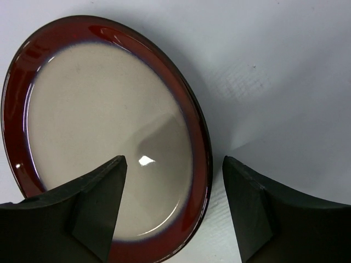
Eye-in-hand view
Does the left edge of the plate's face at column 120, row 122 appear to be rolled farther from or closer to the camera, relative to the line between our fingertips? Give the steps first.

Normal (right, down, forward): [-0.35, 0.19, -0.92]
Line between the fingertips: [1.00, -0.01, -0.01]
Result: farther

